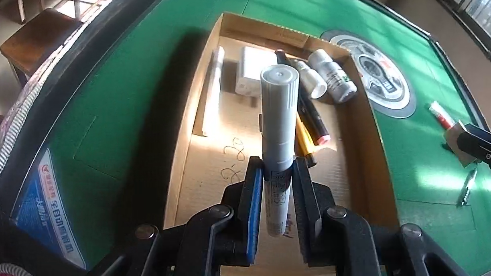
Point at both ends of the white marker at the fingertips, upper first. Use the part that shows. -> 280,64 and 277,236
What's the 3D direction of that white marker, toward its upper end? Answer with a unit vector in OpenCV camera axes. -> x=-0.06, y=-0.79, z=-0.61
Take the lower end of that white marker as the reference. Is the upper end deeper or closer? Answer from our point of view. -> closer
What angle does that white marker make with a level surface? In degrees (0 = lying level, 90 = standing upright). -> 62 deg
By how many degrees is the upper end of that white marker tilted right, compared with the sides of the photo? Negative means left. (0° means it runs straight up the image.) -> 1
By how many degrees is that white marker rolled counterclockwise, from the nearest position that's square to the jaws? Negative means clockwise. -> 0
